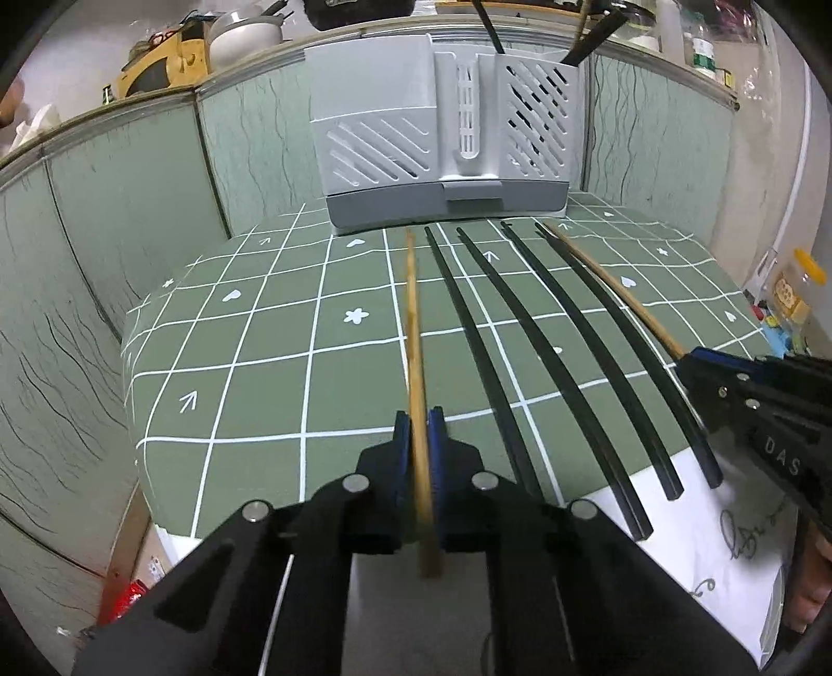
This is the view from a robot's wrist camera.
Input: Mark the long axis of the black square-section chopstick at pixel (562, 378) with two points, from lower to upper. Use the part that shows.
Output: (645, 539) and (457, 228)
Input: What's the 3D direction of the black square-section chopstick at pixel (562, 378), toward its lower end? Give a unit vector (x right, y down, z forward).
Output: (0.20, 0.66, -0.72)
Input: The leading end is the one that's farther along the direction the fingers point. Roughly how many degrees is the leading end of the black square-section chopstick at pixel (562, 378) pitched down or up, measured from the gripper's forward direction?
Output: 28° up
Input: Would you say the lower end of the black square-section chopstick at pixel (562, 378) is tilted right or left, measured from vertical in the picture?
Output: Right
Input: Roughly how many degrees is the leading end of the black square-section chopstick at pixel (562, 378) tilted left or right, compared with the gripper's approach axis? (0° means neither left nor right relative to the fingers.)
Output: 13° left
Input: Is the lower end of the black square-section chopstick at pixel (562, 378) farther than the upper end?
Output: Nope
